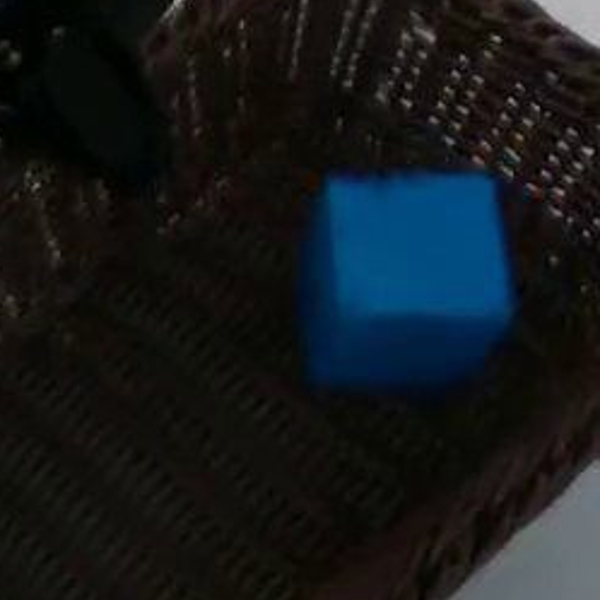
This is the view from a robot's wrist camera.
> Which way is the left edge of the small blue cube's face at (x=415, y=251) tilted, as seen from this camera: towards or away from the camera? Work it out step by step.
Normal (right, down, forward): x=0.19, y=-0.50, z=-0.85
Result: towards
